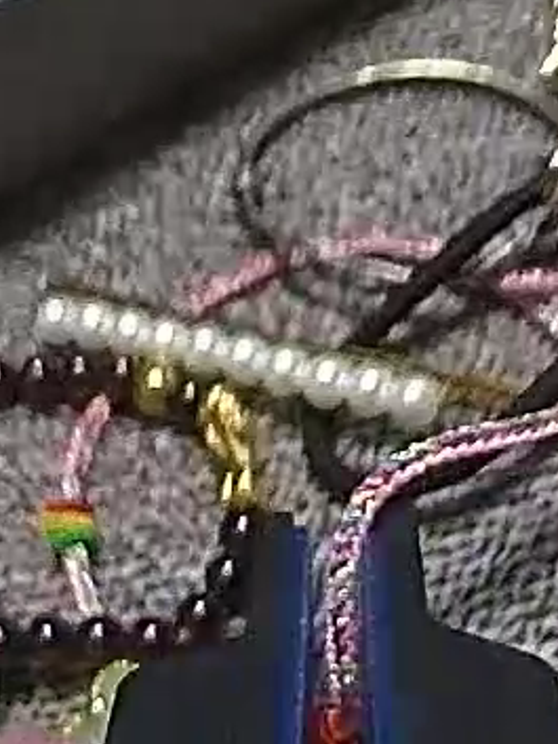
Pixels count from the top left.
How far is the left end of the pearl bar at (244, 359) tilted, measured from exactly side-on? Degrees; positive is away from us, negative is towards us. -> 26
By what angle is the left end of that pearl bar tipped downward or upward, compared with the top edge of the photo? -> Up by 14°.
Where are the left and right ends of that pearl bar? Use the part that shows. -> (39, 306) and (450, 409)
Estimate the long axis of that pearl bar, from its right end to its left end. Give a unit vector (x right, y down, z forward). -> x=-0.89, y=-0.22, z=0.41
